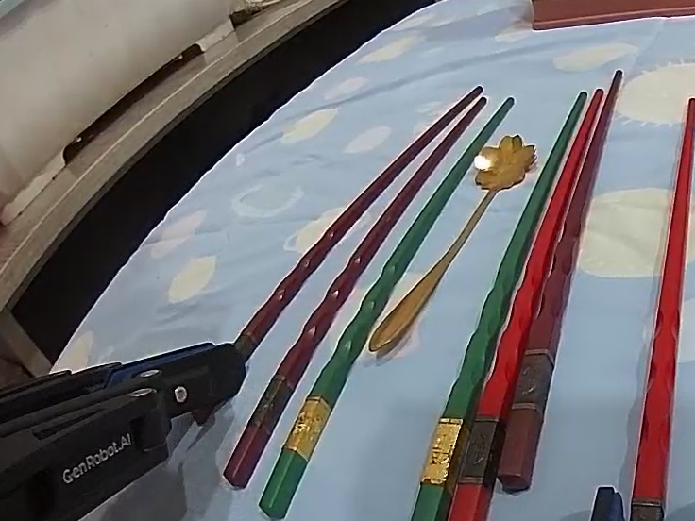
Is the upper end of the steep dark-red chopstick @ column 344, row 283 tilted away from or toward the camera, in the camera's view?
away
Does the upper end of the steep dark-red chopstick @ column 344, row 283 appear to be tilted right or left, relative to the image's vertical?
right
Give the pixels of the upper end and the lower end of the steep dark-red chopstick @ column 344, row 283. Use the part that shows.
column 484, row 98 and column 232, row 485
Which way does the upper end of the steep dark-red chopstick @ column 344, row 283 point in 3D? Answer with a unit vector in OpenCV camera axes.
x=0.47, y=-0.66, z=0.59
